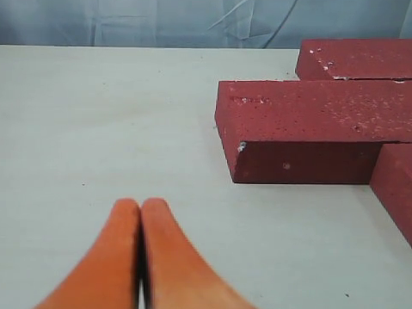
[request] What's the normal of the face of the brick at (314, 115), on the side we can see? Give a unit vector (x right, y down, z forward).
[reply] (0.09, -0.79, -0.60)
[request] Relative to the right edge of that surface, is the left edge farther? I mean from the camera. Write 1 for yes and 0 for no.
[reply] 0
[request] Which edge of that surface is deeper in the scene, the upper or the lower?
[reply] the upper edge
